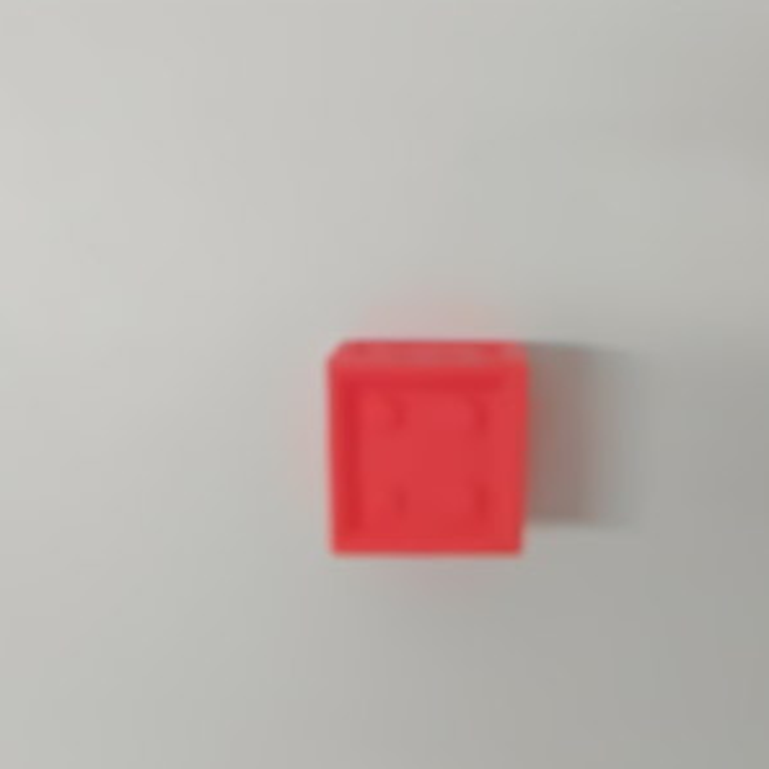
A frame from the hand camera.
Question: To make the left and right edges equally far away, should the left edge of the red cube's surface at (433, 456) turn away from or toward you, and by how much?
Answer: turn it away from me by 4 degrees

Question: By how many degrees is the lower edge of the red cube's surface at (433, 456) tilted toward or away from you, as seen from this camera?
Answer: away by 7 degrees

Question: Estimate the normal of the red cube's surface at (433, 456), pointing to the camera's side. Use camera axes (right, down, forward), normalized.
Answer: x=0.04, y=0.07, z=-1.00

